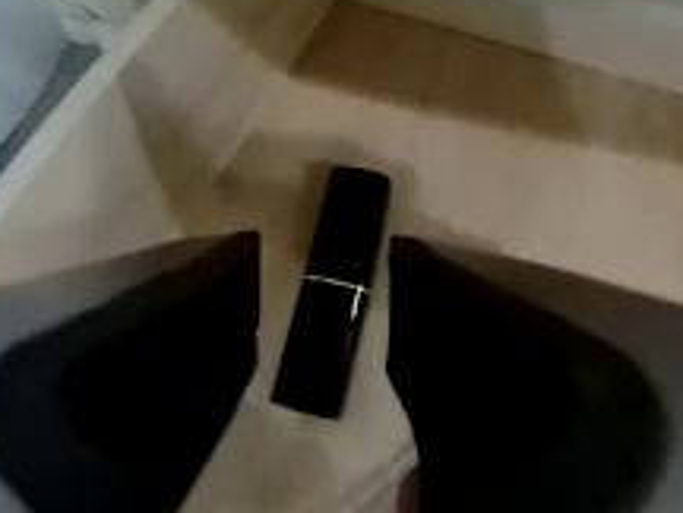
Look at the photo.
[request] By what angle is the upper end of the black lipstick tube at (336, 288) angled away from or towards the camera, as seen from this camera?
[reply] away by 4°
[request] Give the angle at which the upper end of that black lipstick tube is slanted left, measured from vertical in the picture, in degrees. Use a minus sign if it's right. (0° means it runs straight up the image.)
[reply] -15
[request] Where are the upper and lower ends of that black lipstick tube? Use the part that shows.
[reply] (367, 171) and (301, 411)
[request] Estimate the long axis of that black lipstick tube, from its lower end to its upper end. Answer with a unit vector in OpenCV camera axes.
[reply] x=0.26, y=-0.96, z=0.12
